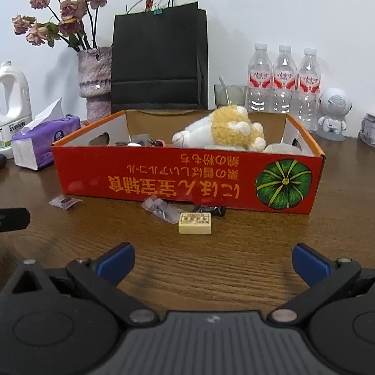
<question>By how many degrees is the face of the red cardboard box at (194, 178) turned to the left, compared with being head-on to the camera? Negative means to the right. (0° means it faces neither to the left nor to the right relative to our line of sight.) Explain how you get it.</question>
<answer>Normal (right, down, forward): (-0.21, 0.51, -0.83)
Result: 12</answer>
